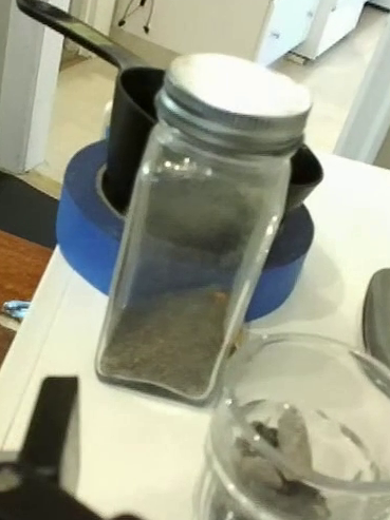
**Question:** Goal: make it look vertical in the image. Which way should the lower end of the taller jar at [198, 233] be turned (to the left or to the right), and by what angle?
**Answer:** Turn it right by 17 deg.

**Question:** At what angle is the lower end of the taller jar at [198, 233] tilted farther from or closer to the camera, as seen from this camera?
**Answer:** Farther by 30 deg.

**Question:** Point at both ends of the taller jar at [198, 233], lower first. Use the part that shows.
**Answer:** [150, 394] and [249, 61]

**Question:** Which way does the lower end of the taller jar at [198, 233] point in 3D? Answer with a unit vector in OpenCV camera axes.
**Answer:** [-0.25, 0.82, 0.51]

